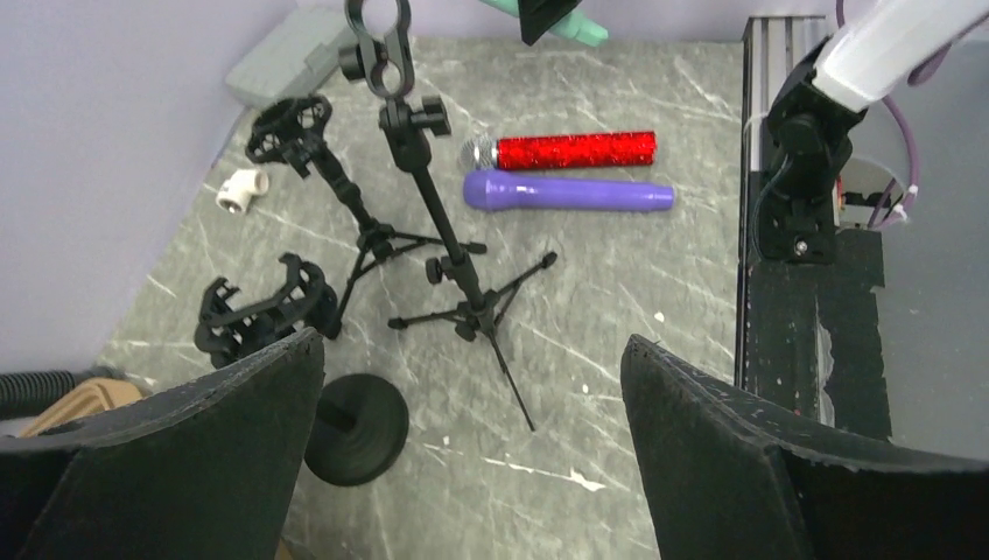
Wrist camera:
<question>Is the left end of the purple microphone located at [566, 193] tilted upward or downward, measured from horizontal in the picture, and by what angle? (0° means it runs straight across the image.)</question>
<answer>Up by 3 degrees.</answer>
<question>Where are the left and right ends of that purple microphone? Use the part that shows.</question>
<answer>[463, 188] and [674, 199]</answer>
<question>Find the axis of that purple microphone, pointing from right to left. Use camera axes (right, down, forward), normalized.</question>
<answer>(-0.99, -0.07, 0.14)</answer>
